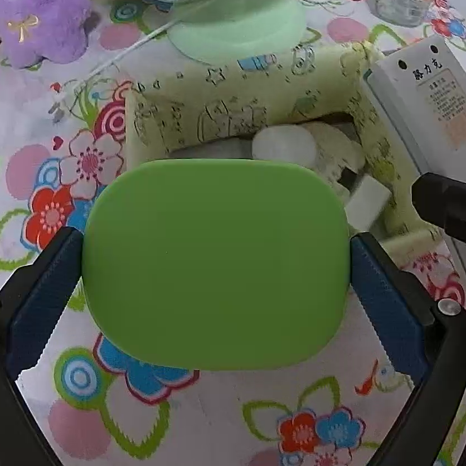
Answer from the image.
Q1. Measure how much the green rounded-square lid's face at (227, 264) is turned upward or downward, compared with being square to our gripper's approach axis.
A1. Up by 33°.

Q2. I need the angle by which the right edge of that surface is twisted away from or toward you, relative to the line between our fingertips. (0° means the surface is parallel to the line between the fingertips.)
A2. Toward by 2°.

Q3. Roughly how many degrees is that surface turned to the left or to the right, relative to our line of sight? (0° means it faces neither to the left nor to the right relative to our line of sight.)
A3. Right by 1°.

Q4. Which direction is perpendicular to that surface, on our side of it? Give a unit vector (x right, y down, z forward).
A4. [0.04, -0.03, -1.00]

